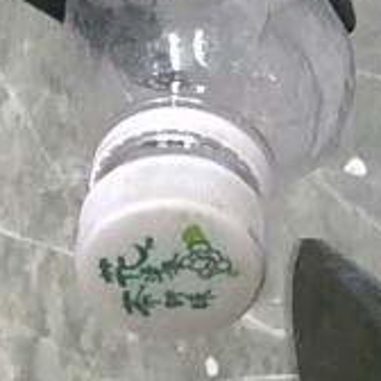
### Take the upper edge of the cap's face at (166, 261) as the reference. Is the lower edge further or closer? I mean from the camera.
further

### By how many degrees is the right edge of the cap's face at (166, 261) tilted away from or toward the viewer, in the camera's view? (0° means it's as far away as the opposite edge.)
7° toward

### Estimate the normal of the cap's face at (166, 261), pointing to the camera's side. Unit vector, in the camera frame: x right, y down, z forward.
[-0.08, 0.52, -0.85]

